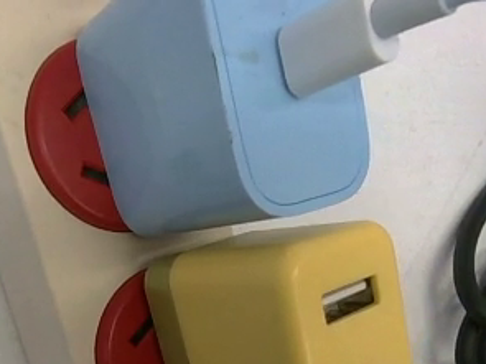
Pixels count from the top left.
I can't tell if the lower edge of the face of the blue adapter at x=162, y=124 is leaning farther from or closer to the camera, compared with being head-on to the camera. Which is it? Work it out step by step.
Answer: Normal (right, down, forward): x=-0.68, y=0.15, z=-0.71
Result: farther from the camera
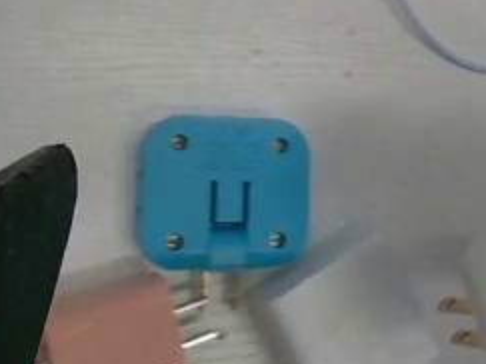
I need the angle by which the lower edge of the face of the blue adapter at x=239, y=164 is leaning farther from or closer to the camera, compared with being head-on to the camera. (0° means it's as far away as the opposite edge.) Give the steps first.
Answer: Normal (right, down, forward): x=0.30, y=0.01, z=-0.95
Result: 0 deg
